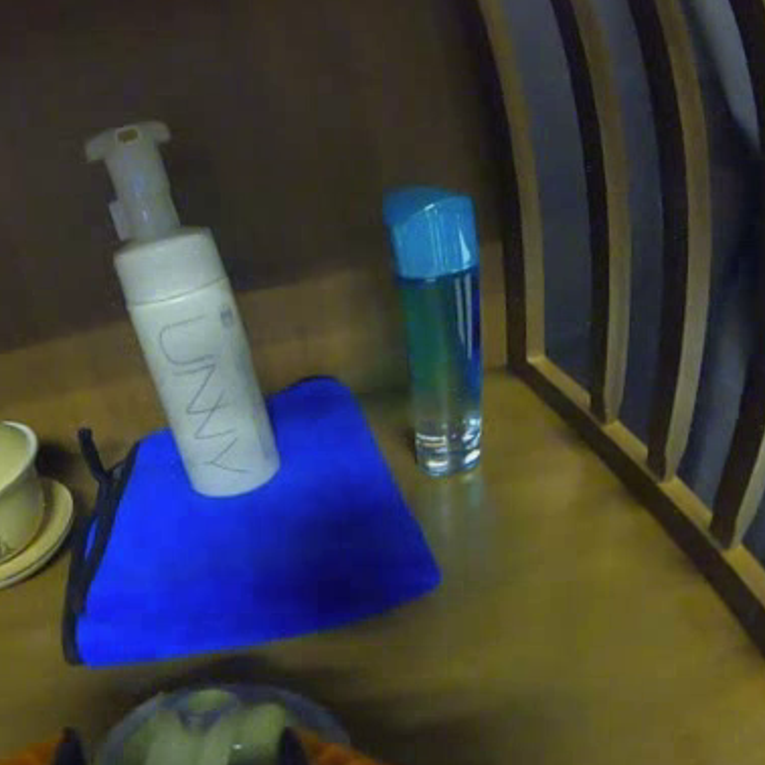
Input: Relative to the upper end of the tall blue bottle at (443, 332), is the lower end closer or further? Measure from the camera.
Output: Further.
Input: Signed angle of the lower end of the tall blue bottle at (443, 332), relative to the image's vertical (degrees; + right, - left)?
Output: 2
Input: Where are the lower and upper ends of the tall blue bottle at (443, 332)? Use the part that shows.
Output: (442, 476) and (433, 189)
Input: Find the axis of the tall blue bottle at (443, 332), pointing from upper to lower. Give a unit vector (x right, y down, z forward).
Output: [0.05, 0.86, 0.52]
